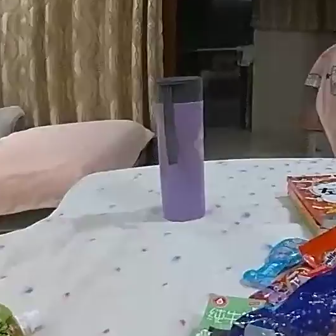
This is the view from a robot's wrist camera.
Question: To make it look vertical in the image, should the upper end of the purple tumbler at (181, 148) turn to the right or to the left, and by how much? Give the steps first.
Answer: Ends: upper (180, 76); lower (185, 220)
Result: turn it right by 2°

